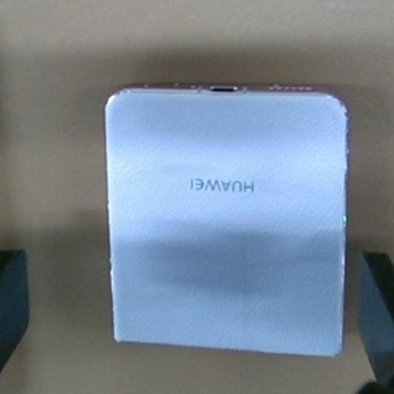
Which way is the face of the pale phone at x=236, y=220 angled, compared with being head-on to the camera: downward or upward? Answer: Down
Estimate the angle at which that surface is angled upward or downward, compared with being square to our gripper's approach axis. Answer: 2° down
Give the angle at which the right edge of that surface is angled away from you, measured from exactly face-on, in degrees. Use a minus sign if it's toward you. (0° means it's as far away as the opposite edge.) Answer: -4
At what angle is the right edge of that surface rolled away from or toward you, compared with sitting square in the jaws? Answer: 5° toward
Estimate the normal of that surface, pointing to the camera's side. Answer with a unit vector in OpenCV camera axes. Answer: [-0.13, 0.37, -0.92]
